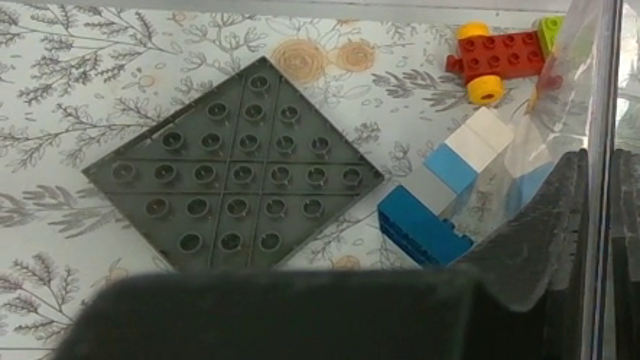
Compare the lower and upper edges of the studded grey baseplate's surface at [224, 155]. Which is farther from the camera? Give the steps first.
Normal (right, down, forward): (-0.12, -0.28, -0.95)
Result: Upper.
